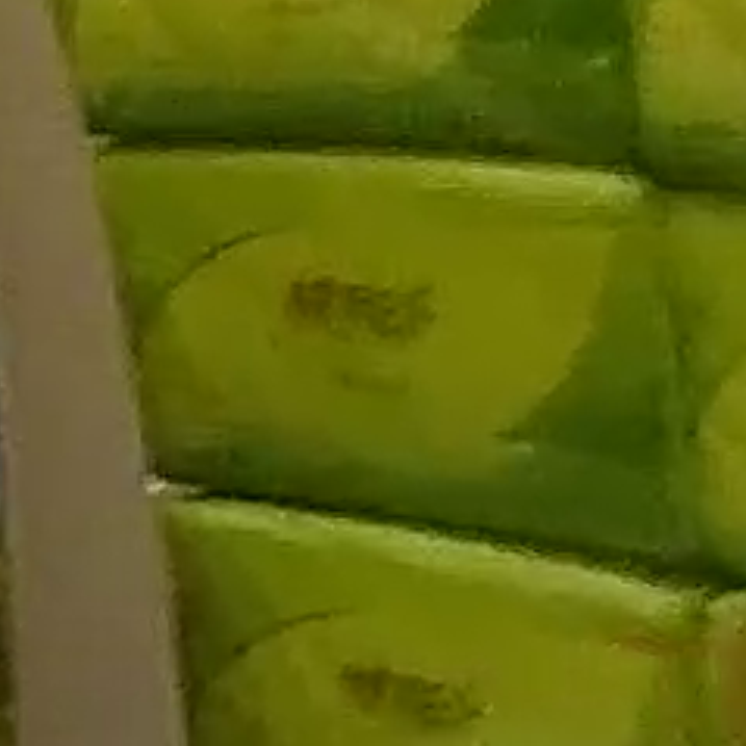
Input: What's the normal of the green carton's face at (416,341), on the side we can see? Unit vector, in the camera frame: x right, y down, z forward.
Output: (-0.48, 0.14, -0.87)
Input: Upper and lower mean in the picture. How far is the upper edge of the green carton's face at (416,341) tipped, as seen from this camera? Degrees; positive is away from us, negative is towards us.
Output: -8
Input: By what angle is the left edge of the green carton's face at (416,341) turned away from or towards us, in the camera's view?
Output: 28 degrees away from us
